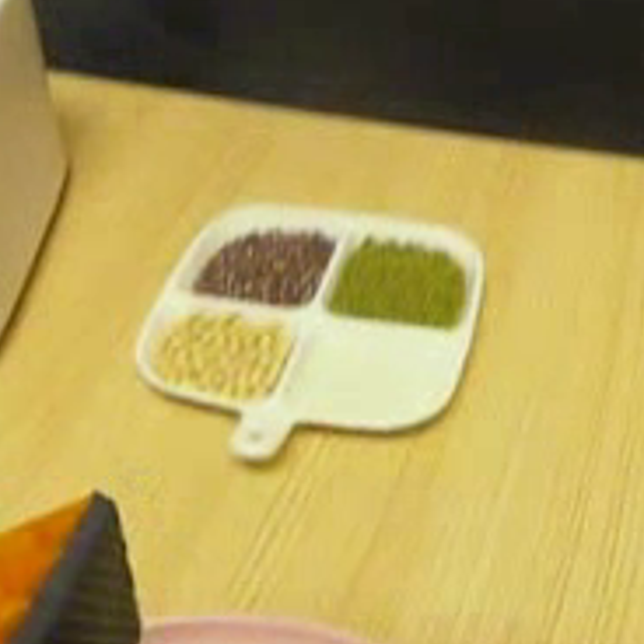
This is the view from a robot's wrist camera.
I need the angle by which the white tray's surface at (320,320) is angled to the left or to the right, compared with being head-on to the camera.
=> 4° left
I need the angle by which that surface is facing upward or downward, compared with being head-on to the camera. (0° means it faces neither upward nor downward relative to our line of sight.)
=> 46° up
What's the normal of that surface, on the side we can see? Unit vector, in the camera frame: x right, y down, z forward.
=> (-0.04, -0.72, -0.69)
